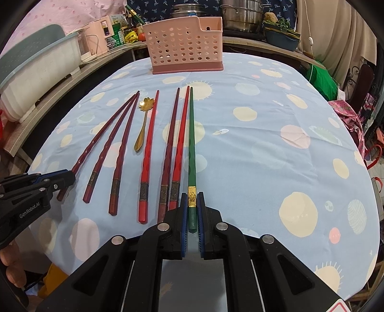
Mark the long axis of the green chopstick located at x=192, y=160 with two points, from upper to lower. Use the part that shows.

x=191, y=87 and x=192, y=233

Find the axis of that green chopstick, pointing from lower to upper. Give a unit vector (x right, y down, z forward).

x=-0.01, y=-0.76, z=0.65

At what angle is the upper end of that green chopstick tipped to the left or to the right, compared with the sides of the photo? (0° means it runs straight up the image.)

1 degree left.

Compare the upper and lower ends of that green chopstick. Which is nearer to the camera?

Lower.

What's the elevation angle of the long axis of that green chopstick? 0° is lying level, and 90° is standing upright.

3 degrees.

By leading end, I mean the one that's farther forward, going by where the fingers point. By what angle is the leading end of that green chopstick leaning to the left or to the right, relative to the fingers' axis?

1 degree left.

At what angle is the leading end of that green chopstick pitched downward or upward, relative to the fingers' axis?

36 degrees up.

